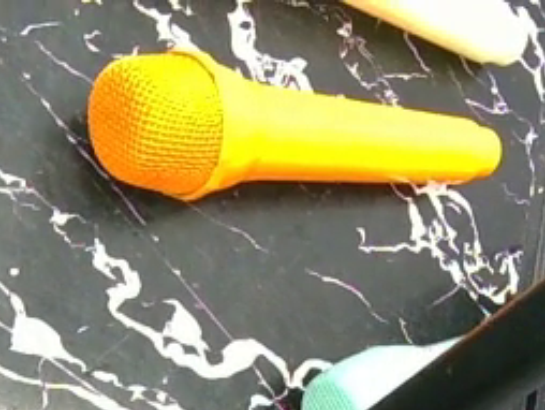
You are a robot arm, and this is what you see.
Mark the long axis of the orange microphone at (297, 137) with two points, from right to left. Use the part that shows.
(500, 157) and (88, 118)
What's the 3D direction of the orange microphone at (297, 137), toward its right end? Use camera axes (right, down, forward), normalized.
x=0.67, y=0.00, z=0.74
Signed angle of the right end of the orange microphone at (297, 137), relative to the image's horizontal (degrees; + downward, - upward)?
5
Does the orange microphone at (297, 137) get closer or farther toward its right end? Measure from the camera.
farther
